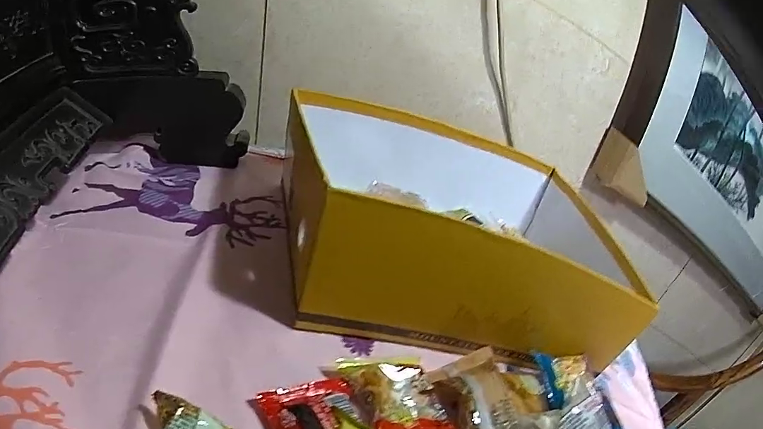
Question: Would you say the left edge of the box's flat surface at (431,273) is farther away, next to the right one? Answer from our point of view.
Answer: No

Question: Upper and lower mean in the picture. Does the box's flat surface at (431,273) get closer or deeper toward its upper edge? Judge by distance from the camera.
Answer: Closer

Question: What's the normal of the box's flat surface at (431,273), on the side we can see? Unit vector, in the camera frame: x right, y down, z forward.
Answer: (0.17, 0.55, -0.82)

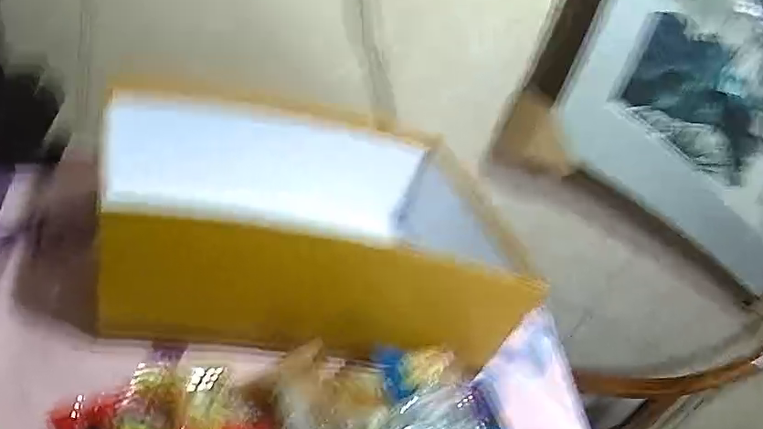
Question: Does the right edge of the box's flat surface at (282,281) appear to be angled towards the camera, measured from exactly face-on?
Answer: No

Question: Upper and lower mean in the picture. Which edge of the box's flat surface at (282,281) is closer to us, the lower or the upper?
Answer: The upper edge

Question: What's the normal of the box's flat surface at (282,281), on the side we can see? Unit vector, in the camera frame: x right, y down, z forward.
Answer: (0.28, 0.56, -0.78)

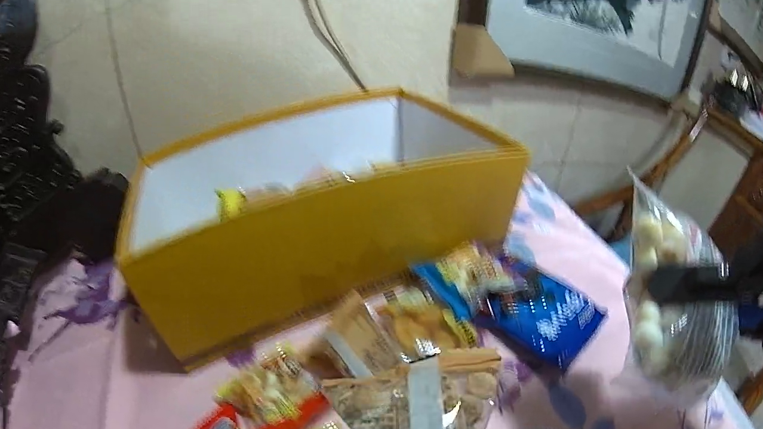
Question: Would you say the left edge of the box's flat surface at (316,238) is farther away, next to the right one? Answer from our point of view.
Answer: No

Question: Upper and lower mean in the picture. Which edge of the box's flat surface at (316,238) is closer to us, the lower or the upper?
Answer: The upper edge

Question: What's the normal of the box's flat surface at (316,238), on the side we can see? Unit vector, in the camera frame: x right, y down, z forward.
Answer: (0.43, 0.50, -0.75)

